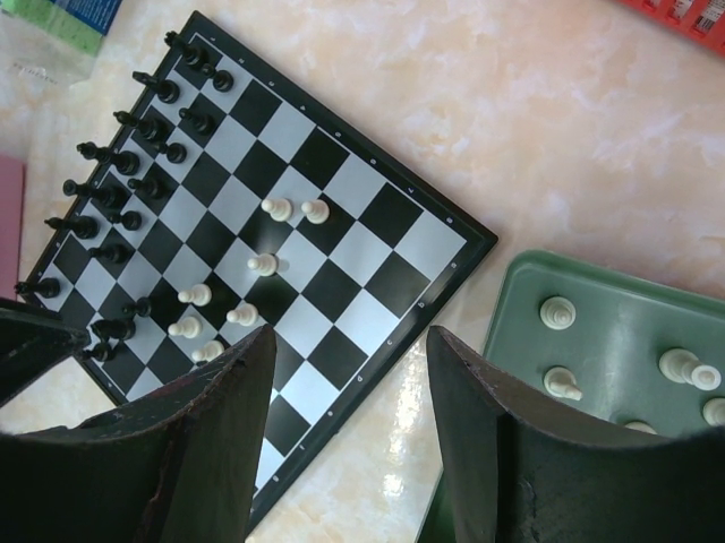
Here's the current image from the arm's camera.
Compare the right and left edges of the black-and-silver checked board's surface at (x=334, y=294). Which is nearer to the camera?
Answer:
Right
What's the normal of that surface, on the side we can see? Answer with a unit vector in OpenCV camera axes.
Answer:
x=-0.29, y=-0.02, z=-0.96
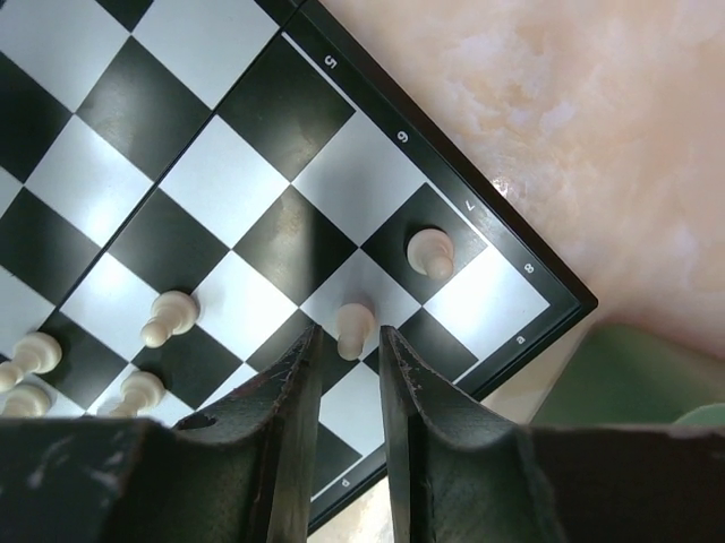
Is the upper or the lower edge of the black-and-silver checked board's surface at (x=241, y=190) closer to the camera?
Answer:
Upper
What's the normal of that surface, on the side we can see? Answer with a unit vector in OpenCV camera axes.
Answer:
x=-0.01, y=0.31, z=-0.95
